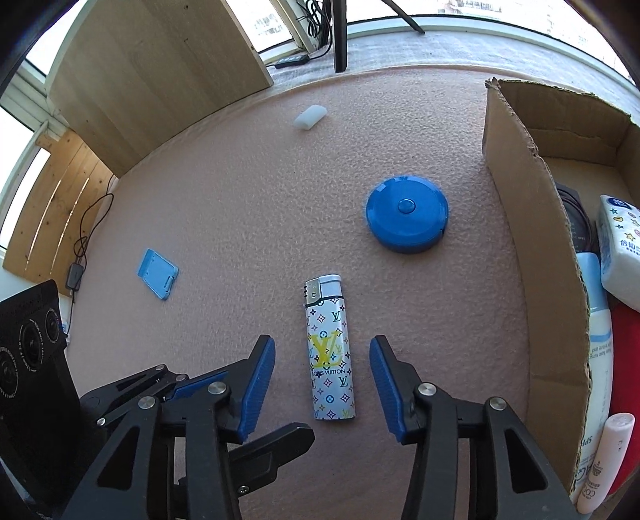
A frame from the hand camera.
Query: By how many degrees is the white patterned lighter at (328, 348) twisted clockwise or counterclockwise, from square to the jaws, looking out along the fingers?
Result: 6° CCW
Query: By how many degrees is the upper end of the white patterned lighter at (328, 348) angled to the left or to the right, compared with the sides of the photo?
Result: 5° left
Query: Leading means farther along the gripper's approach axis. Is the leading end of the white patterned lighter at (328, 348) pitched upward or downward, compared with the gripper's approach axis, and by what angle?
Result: 55° up
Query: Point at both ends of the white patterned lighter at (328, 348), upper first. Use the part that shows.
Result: (322, 275) and (334, 420)
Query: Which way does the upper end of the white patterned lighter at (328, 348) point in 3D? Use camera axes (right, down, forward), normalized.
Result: x=-0.08, y=-0.91, z=0.41
